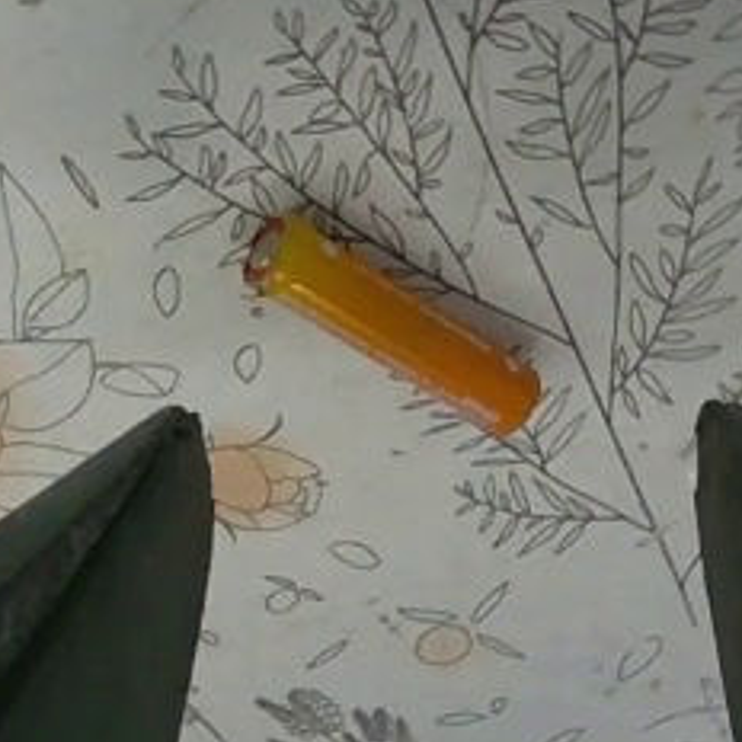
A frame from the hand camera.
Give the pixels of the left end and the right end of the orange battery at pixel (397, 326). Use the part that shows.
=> (261, 240) and (532, 413)
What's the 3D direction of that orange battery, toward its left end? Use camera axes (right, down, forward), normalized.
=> (-0.77, -0.47, -0.43)
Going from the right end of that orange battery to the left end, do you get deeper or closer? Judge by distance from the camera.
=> closer
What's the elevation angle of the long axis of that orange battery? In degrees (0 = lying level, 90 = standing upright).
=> 1°
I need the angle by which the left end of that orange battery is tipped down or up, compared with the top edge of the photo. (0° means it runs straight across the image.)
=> 33° up
